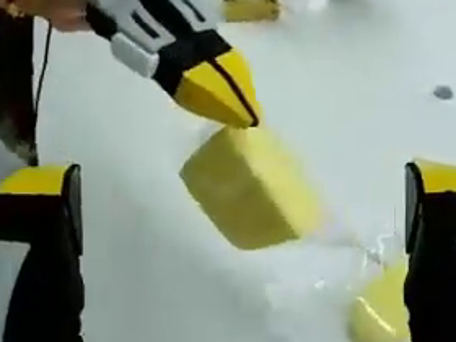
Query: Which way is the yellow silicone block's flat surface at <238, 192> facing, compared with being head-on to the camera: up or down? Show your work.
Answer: Normal (right, down, forward): [-0.54, 0.41, -0.73]
Result: Down
